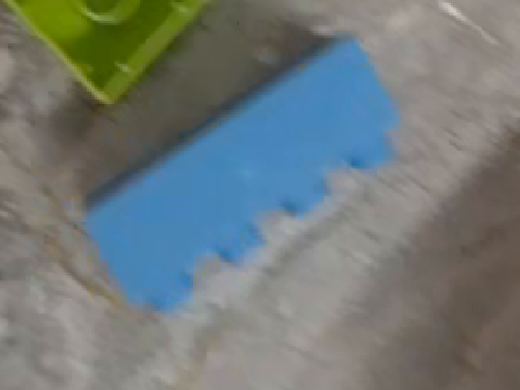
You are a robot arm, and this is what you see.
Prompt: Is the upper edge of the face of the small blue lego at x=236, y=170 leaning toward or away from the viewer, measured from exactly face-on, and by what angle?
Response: 7 deg toward

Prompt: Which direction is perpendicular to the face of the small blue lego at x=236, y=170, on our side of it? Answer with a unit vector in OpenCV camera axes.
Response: [0.16, 0.14, -0.98]

